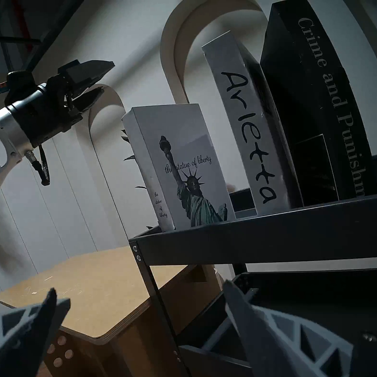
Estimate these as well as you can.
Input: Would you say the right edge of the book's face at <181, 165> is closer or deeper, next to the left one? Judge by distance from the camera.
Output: deeper
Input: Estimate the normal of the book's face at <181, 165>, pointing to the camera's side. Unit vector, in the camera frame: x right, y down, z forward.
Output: (0.68, -0.20, -0.70)
